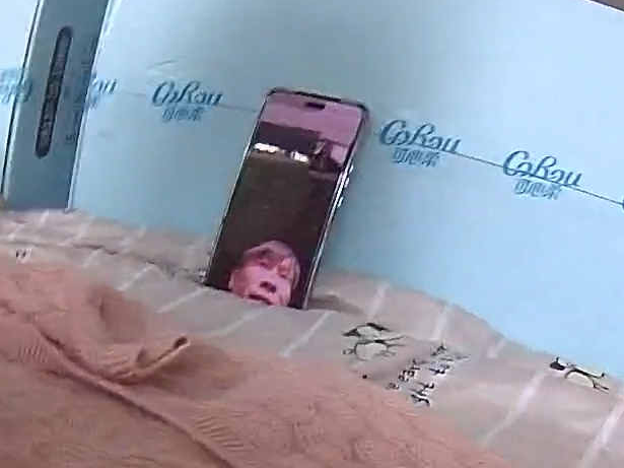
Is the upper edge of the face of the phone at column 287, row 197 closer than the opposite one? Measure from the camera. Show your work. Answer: Normal (right, down, forward): x=-0.22, y=-0.18, z=-0.96
Result: no
